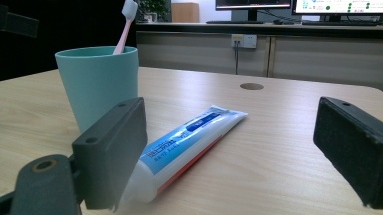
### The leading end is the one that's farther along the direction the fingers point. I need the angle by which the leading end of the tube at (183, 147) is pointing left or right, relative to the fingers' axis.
right by 27°

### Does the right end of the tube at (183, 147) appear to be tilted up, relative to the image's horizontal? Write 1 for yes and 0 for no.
1

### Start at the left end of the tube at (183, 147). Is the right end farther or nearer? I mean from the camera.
farther

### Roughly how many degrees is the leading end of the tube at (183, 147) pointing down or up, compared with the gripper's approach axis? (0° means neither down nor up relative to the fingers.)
down by 2°

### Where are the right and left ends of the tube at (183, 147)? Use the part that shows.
(238, 103) and (119, 199)

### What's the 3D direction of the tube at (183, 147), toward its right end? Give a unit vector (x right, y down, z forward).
[0.52, -0.29, 0.80]

